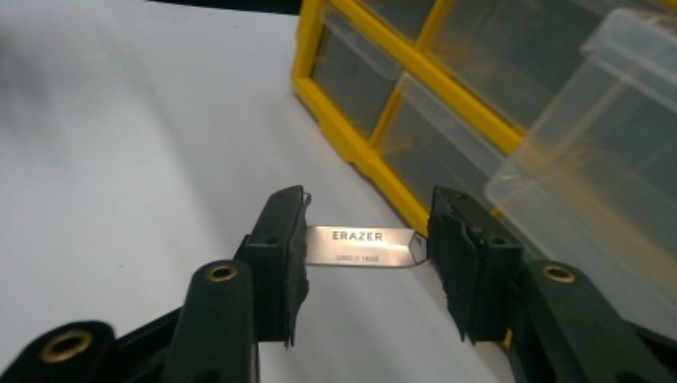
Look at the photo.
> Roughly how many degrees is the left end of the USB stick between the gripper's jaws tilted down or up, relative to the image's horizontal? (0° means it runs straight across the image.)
0 deg
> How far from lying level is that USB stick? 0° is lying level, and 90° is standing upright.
21 deg
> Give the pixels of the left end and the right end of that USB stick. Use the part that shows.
(306,248) and (425,248)
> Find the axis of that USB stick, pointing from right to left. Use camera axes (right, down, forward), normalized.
x=-1.00, y=0.02, z=0.07
